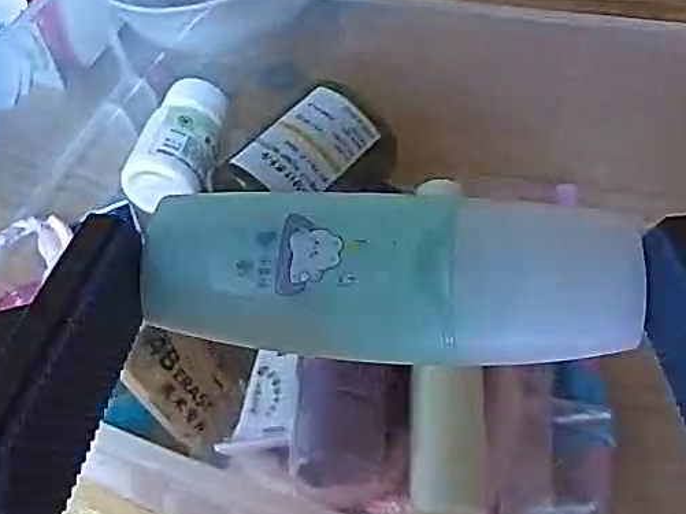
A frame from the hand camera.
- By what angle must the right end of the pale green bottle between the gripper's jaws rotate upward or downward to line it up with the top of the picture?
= turn it 4° upward
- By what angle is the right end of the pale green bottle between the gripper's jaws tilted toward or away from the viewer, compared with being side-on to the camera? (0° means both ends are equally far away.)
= 2° toward the viewer
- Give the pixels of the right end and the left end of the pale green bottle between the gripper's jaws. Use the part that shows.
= (x=649, y=290) and (x=141, y=255)
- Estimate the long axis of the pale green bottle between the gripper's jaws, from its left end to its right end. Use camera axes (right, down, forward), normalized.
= (0.99, 0.08, -0.09)
